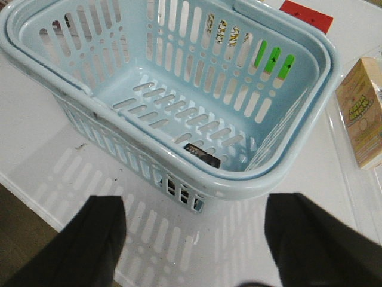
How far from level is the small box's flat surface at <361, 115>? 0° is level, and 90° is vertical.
89 deg
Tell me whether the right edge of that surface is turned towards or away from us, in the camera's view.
Towards us
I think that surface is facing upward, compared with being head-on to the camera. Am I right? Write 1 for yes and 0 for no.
1
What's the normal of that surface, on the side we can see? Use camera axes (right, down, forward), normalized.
x=-0.99, y=-0.08, z=-0.09
